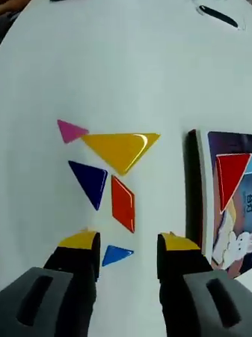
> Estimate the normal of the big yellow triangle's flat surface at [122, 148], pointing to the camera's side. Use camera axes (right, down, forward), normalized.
[0.08, -0.06, -0.99]
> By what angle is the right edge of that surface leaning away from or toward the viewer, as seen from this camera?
3° away from the viewer
